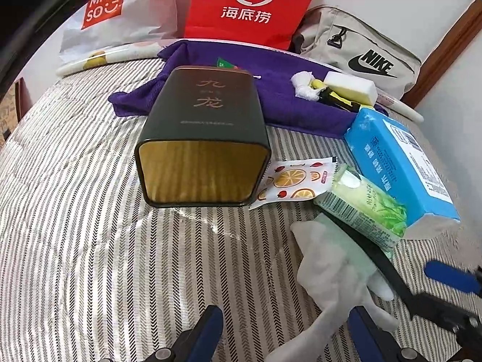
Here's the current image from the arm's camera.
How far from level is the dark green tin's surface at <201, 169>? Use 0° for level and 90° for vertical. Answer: 90 degrees
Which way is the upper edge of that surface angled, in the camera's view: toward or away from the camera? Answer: toward
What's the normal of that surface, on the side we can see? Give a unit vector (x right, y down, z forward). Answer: x=0.09, y=0.76, z=-0.65
